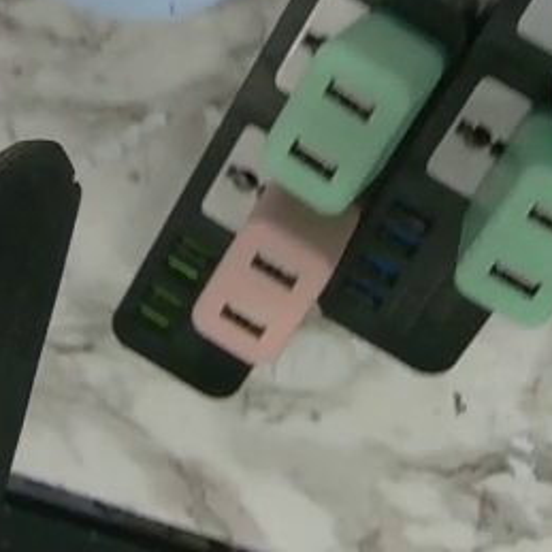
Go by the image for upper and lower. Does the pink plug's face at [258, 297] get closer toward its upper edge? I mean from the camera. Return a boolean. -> True
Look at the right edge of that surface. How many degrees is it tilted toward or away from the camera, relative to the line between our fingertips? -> Toward by 11°.
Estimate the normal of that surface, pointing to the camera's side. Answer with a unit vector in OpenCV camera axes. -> (-0.27, 0.46, -0.85)
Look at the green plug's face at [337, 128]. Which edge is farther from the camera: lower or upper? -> Lower.
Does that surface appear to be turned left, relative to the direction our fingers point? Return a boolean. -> True
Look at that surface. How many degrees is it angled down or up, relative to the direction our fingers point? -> Up by 38°.
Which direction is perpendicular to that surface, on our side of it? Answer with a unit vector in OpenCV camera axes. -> (-0.30, 0.43, -0.85)
